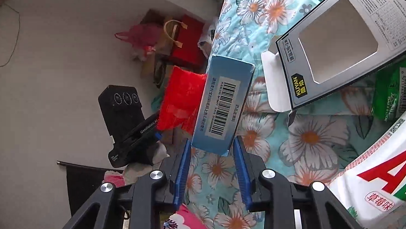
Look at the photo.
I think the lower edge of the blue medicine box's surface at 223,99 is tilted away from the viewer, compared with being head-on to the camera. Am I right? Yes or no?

yes

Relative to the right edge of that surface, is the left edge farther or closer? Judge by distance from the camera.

farther

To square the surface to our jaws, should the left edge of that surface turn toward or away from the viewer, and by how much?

turn it toward the viewer by 13 deg

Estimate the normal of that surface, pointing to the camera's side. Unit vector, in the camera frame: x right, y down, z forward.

x=-0.26, y=0.28, z=-0.92

